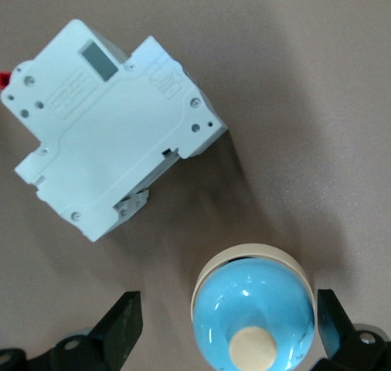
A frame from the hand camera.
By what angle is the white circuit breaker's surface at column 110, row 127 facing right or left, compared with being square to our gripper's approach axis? Left by 1°
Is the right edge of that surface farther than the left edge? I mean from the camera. No
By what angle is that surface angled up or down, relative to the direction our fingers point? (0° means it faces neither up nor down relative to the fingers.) Down by 2°
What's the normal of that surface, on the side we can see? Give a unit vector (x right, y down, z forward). [-0.18, 0.15, -0.97]
